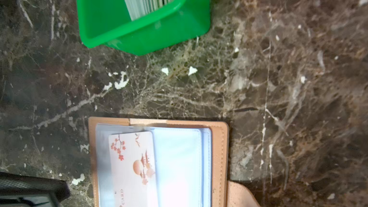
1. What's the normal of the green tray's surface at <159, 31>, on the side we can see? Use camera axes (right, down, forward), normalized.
[0.16, 0.99, -0.04]
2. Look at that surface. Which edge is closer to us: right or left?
the left edge
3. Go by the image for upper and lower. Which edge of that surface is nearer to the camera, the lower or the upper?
the upper edge
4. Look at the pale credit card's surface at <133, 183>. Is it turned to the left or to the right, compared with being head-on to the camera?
to the left
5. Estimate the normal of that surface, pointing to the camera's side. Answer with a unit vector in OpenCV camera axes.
[-0.60, -0.15, -0.78]
